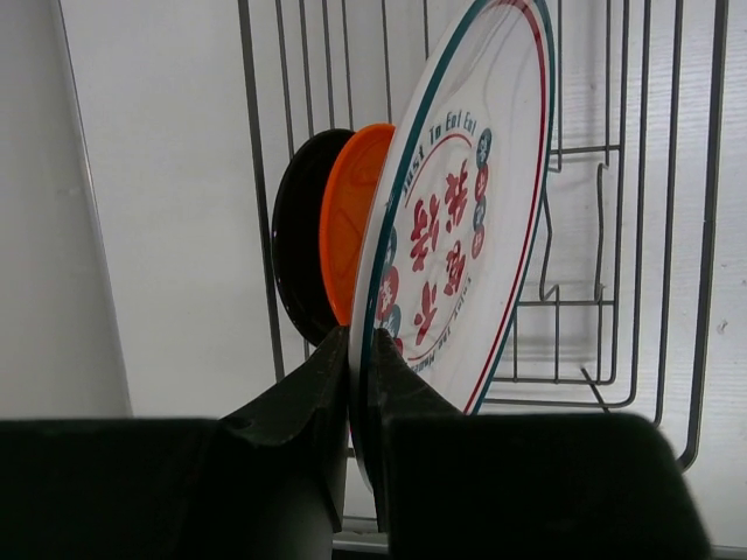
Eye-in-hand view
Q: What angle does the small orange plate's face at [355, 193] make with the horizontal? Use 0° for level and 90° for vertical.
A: 68°
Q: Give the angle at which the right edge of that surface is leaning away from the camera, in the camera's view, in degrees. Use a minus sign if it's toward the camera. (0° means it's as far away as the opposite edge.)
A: 51
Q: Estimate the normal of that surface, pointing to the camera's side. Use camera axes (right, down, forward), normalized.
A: (0.80, 0.08, -0.59)
